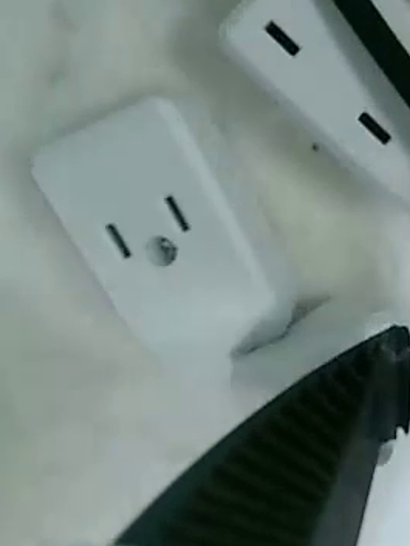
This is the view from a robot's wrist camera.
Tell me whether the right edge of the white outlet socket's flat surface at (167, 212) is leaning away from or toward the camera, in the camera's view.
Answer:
toward the camera
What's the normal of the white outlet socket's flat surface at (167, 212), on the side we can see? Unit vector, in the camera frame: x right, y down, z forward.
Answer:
[-0.28, 0.28, -0.92]
